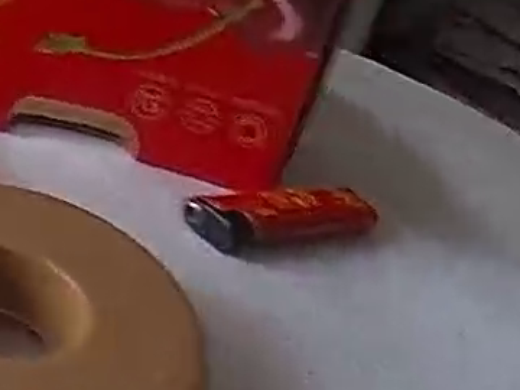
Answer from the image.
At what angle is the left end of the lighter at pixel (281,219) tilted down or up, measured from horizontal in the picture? 4 degrees down
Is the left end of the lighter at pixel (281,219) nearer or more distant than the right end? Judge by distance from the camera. Nearer
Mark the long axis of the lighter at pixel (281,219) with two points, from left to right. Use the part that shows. (184,227) and (377,214)
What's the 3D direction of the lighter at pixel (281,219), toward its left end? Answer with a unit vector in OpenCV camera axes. (-0.66, 0.07, -0.75)
